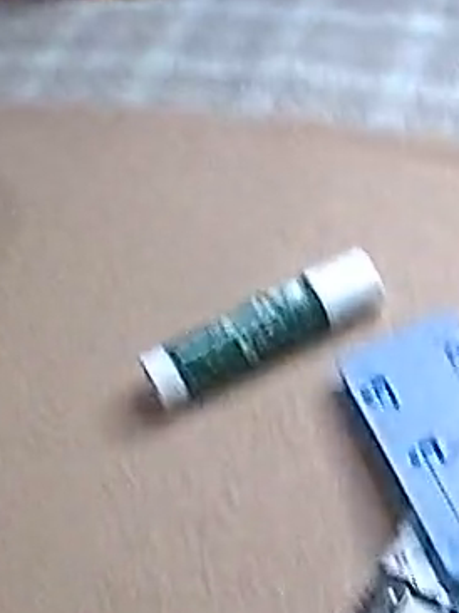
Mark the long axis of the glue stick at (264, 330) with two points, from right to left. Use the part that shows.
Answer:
(378, 271) and (150, 390)
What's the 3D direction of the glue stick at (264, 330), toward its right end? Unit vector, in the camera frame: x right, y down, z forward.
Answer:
(0.87, -0.46, 0.18)
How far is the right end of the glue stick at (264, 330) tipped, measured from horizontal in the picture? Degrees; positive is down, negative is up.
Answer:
-27
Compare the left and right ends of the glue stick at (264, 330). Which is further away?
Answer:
the right end
